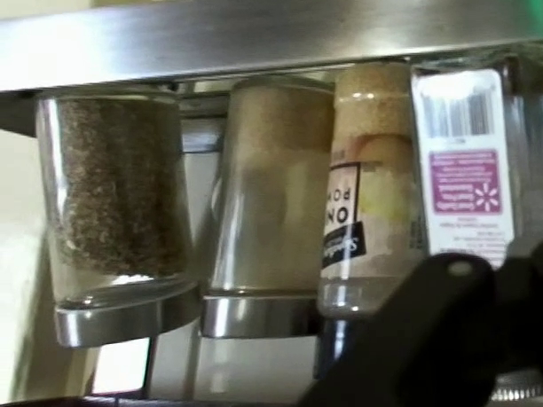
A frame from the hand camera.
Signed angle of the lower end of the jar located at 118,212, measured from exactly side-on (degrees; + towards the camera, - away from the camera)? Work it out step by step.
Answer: Ends: lower 128,340; upper 108,86
Axis, upper to lower (right, down, forward): x=0.08, y=0.99, z=0.10
Result: -5
